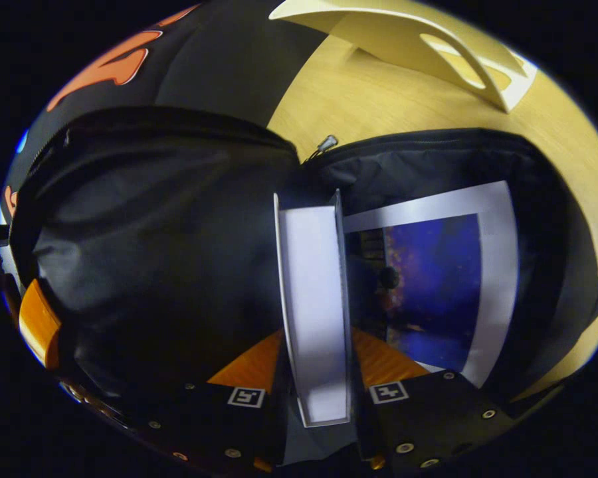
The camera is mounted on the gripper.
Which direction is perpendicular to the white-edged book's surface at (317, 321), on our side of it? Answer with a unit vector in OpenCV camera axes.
x=-0.01, y=-0.19, z=-0.98
